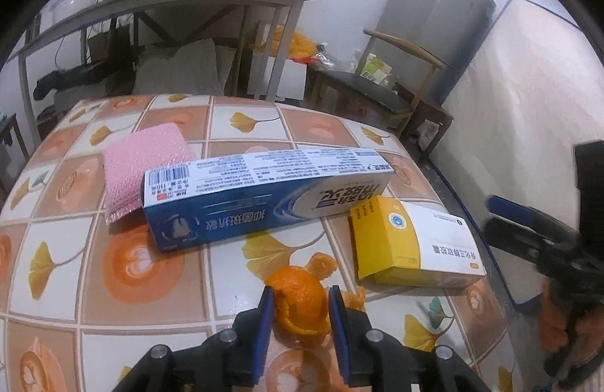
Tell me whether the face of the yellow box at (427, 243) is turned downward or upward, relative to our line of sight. Up.
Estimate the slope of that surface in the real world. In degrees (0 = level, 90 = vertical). 3 degrees.
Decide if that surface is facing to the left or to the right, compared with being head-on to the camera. Right.
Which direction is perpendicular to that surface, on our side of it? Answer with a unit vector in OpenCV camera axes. (0.21, -0.69, -0.70)
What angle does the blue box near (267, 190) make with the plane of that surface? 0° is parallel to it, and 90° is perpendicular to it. 2 degrees.
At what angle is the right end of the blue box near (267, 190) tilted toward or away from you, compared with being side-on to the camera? 28 degrees away.
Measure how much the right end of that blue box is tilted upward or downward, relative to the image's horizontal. 10 degrees up.
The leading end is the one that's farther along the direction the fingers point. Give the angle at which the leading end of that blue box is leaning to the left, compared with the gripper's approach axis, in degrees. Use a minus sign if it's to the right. -61
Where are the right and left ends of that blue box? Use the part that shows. (393, 173) and (145, 217)
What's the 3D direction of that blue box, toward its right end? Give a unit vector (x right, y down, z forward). (0.86, -0.16, 0.48)
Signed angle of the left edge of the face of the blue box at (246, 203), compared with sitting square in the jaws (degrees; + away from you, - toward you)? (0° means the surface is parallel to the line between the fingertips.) -27
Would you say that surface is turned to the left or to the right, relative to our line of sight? Right.
